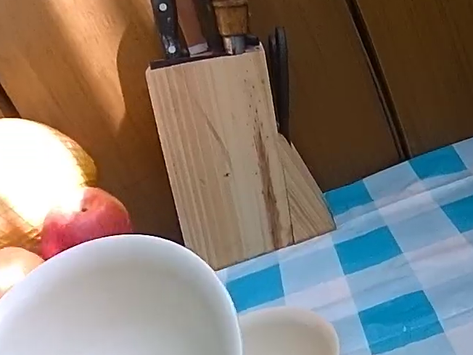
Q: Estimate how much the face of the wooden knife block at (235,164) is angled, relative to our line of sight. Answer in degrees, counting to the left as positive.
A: 0
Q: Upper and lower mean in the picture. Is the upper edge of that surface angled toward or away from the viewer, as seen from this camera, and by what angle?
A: Toward by 20°
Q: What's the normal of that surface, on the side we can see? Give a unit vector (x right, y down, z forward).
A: [0.00, 0.36, -0.93]
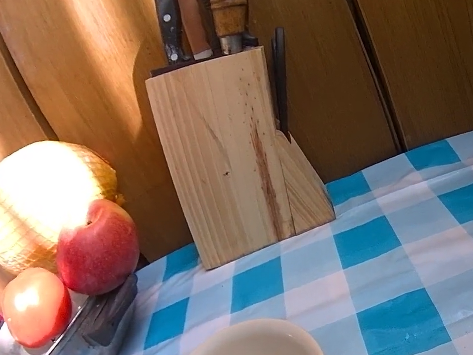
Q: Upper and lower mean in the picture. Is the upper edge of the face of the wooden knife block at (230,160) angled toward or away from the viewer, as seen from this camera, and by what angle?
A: Toward by 20°
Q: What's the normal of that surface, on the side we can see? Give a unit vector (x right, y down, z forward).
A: [-0.09, 0.38, -0.92]
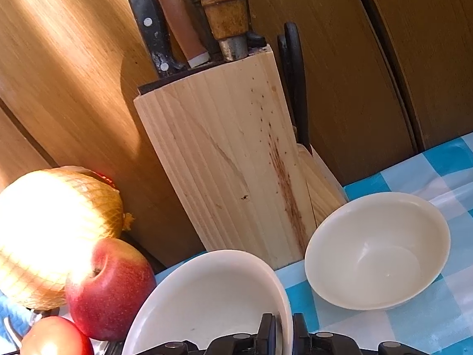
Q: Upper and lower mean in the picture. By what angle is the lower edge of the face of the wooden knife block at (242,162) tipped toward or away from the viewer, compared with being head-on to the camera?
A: Away by 27°
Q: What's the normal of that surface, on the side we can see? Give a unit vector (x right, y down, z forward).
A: [-0.04, 0.49, -0.87]
